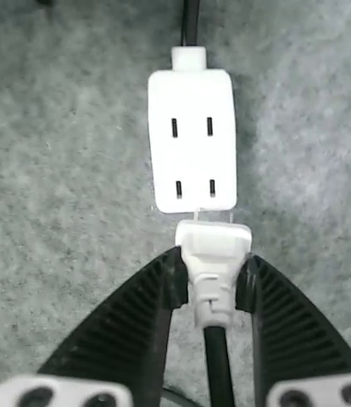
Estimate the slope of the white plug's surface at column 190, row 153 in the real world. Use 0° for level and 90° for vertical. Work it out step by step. Normal (right, down, forward): x=-0.10, y=0.32, z=-0.94
Up: x=-0.10, y=0.41, z=-0.91
Result: 6 degrees
